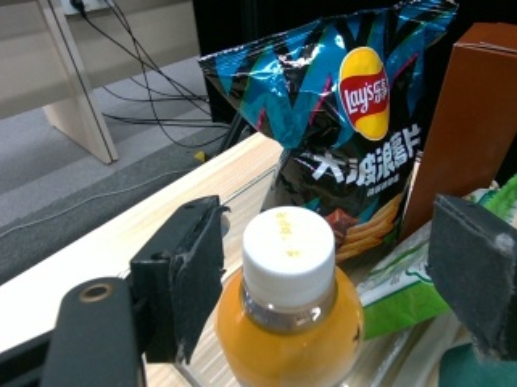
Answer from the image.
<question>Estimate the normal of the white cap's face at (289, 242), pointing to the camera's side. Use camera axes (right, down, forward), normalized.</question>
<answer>[-0.07, -0.73, -0.68]</answer>
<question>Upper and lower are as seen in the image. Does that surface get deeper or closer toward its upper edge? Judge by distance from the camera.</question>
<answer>deeper</answer>
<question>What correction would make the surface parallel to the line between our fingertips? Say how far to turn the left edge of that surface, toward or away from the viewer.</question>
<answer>0 degrees</answer>
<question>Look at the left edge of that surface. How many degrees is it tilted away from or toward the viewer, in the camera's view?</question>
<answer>away from the viewer by 1 degree</answer>
